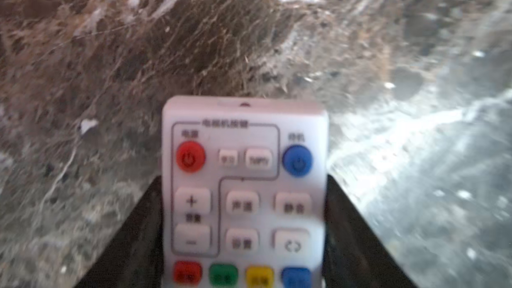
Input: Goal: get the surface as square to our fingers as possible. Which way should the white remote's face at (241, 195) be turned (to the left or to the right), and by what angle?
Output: Turn it right by 1°.
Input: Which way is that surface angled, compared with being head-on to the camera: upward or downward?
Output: Down.
